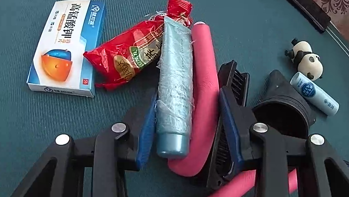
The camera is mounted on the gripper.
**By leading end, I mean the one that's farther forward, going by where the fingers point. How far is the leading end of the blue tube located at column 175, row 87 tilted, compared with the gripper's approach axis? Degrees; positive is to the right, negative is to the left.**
-1

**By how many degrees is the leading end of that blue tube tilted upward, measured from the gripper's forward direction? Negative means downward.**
31

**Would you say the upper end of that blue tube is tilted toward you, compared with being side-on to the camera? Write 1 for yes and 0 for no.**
0

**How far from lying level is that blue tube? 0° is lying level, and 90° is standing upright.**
5 degrees

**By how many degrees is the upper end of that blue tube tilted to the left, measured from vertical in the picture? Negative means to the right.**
-1

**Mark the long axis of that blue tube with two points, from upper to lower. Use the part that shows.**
column 177, row 16 and column 174, row 158

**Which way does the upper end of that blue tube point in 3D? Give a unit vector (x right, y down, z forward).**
(0.02, -0.89, 0.45)

